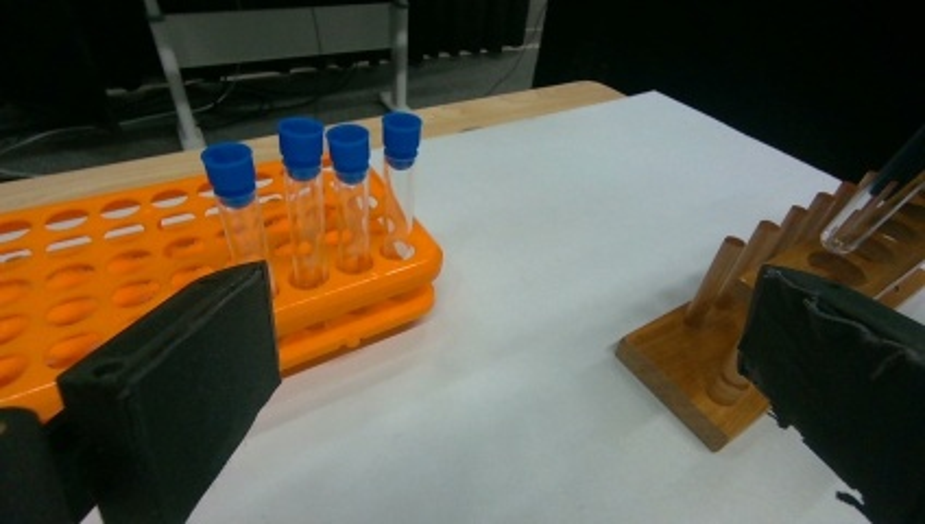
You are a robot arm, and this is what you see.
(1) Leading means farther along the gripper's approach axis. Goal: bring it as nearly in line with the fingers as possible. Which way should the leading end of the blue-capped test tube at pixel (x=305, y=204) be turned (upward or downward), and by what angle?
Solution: Turn it up by 63°
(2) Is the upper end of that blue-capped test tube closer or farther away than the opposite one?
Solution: Closer
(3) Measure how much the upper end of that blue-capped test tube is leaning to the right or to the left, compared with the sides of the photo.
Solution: Left by 4°
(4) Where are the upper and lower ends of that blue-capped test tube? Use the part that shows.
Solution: (x=299, y=118) and (x=311, y=287)
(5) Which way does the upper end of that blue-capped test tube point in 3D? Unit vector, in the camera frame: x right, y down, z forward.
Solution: x=0.17, y=-0.71, z=-0.69
